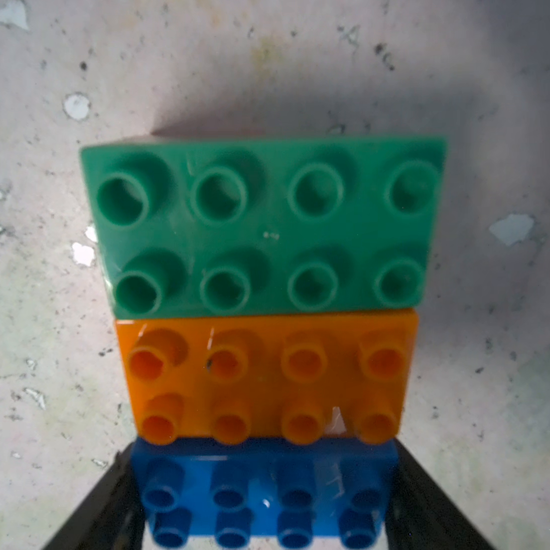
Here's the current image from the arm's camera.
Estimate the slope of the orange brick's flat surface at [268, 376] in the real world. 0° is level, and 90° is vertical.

1 deg

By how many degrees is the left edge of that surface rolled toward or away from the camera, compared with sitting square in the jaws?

0 deg

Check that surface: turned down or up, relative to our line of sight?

down

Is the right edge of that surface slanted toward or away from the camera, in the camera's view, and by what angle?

away by 2 deg

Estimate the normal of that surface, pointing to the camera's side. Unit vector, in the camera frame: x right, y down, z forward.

(0.05, 0.40, -0.91)

